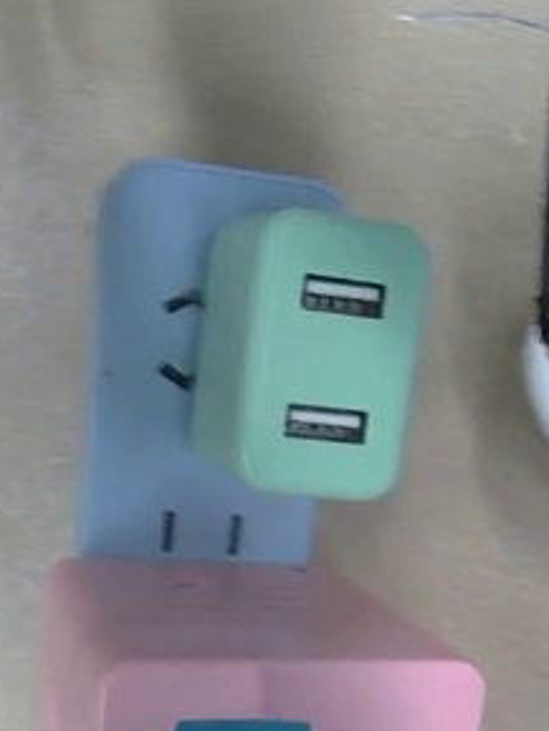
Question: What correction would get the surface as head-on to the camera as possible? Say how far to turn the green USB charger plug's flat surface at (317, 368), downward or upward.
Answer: turn it 2° upward

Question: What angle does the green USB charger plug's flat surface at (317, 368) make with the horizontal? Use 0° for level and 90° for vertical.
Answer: 23°

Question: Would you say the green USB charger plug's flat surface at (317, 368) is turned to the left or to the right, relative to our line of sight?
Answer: to the right

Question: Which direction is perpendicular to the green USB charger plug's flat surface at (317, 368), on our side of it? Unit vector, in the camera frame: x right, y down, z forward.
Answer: x=0.24, y=0.03, z=-0.97

